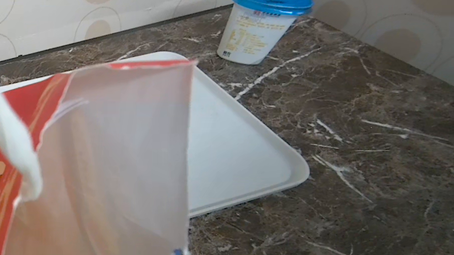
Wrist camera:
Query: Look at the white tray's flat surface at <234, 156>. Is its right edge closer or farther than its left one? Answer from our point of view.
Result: farther
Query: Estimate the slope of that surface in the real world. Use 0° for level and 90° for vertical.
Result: 1°
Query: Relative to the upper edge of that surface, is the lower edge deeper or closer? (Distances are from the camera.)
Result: closer
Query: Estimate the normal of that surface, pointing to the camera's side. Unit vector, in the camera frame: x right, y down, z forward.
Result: [0.38, -0.71, -0.60]
